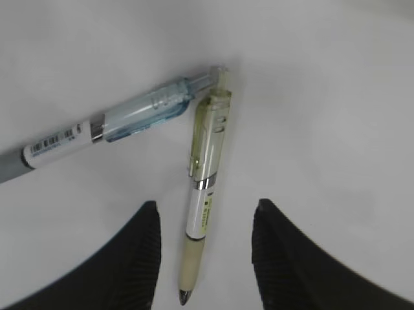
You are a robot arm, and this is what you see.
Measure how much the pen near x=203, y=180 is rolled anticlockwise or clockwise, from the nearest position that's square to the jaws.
clockwise by 7°

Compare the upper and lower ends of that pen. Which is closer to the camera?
upper

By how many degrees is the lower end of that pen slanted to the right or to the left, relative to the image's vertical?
left by 8°

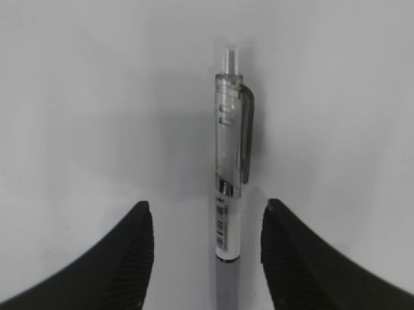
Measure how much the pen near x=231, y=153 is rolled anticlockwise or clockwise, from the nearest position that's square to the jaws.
clockwise by 1°

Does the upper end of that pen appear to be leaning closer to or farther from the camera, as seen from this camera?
closer

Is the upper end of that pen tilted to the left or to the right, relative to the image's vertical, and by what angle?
right by 2°

